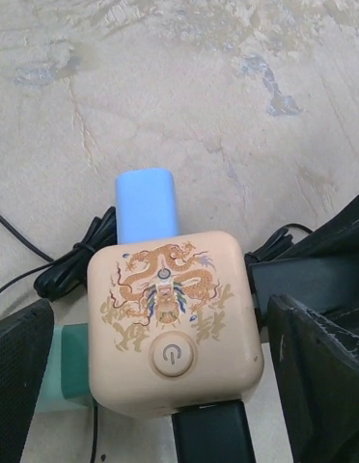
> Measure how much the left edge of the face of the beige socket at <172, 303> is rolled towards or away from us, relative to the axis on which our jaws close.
4° away
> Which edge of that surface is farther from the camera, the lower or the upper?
Upper
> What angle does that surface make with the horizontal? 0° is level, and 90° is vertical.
27°
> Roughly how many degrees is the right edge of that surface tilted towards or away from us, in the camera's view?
6° towards
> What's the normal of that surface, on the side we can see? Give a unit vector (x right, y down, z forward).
[-0.08, -0.44, -0.90]
